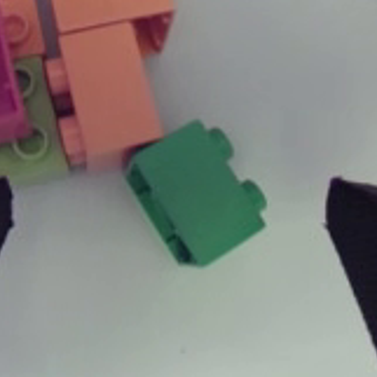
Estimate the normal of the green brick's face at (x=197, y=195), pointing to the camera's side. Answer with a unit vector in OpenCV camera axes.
(0.16, -0.12, -0.98)
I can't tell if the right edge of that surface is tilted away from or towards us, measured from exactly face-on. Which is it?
Away from us.
